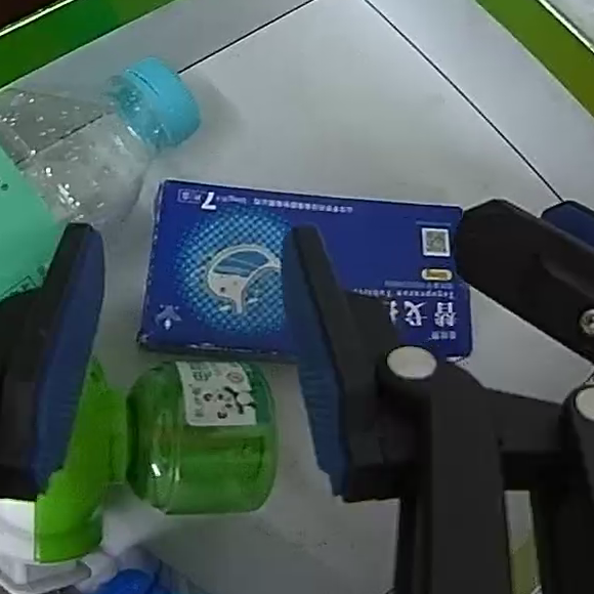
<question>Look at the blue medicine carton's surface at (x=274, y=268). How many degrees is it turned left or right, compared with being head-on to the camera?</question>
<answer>11° right.</answer>
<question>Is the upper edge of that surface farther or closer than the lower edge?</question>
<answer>Farther.</answer>
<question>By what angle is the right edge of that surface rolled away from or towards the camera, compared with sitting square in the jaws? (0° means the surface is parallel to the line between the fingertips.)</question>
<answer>3° away.</answer>
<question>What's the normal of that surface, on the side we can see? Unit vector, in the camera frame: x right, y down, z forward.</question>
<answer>[0.21, -0.26, -0.94]</answer>
